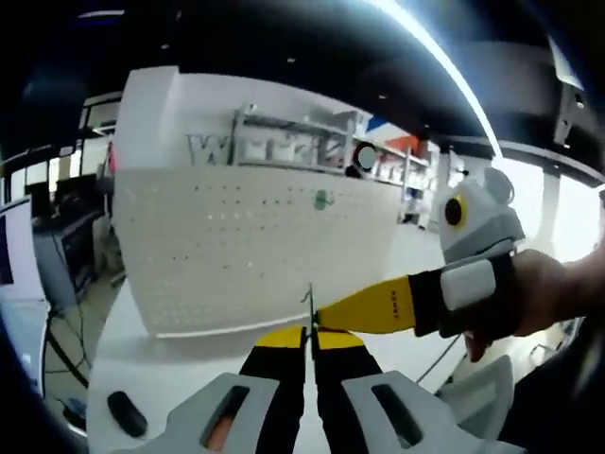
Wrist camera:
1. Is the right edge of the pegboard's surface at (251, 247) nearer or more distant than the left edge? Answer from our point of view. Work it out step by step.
Normal (right, down, forward): [0.46, 0.27, -0.85]
Result: More distant.
